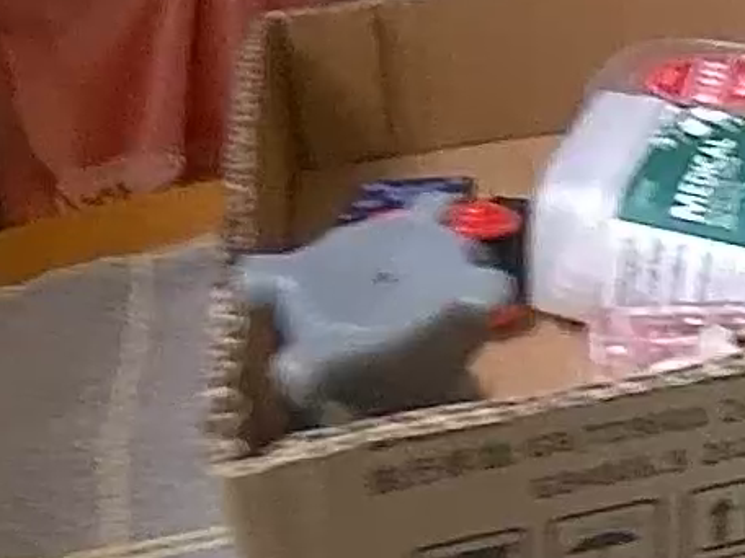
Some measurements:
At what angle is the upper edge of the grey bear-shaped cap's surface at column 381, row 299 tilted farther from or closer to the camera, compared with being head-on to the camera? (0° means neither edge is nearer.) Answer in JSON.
{"direction": "farther", "degrees": 47}
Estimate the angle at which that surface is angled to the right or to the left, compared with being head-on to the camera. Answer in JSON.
{"direction": "left", "degrees": 13}
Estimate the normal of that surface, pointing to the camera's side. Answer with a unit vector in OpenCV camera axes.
x=-0.16, y=-0.73, z=-0.66
